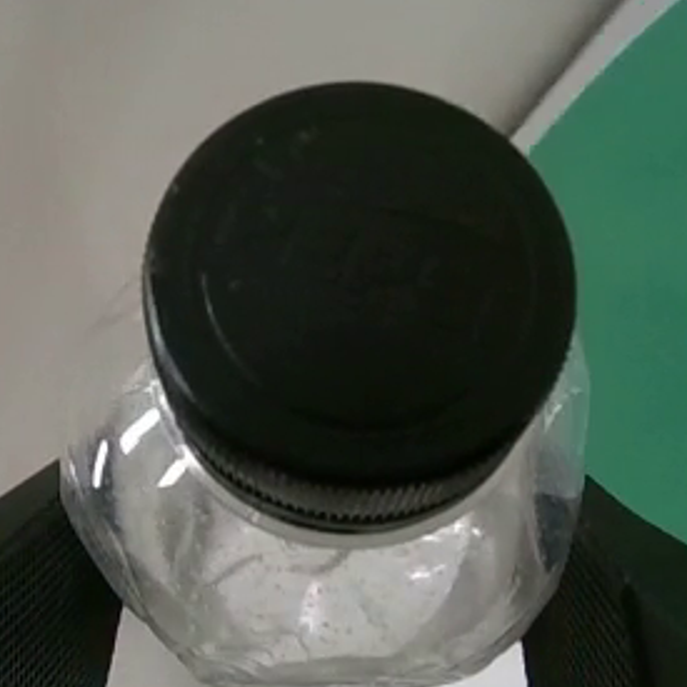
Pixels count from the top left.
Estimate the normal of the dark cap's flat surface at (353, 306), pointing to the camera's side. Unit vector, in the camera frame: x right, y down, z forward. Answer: (0.02, -0.30, -0.95)
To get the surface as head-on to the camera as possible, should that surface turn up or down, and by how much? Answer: Turn it down by 20°
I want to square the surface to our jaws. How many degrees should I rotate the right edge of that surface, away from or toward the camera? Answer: Turn it toward the camera by 2°
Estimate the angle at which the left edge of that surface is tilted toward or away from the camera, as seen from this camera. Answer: Toward by 2°
